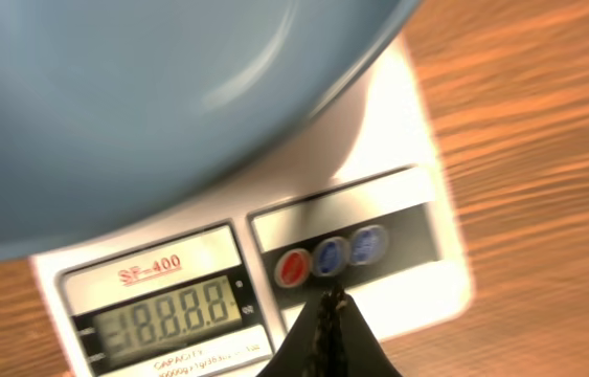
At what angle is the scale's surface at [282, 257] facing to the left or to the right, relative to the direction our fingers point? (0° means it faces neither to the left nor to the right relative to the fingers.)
Right by 3 degrees.

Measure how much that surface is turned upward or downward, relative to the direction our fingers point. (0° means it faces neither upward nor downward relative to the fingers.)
Up by 23 degrees.

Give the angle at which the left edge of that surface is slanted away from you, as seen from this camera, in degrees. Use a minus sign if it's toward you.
6

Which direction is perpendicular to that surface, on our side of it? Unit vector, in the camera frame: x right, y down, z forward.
x=-0.07, y=0.05, z=-1.00

